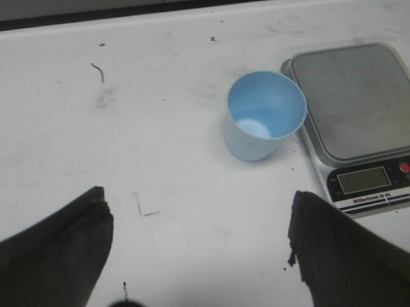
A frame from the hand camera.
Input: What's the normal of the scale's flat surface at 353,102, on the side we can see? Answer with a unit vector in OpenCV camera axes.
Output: [0.05, -0.36, -0.93]
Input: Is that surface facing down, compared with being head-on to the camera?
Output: no
